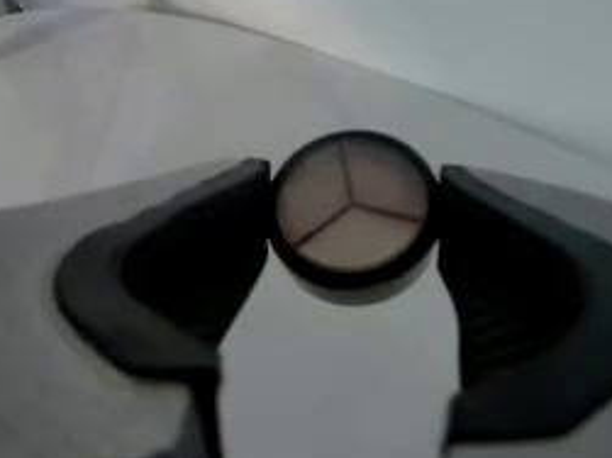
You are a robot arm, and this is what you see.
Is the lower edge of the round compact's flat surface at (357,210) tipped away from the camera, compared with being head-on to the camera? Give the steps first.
Normal (right, down, forward): (-0.09, -0.32, -0.94)
Result: no
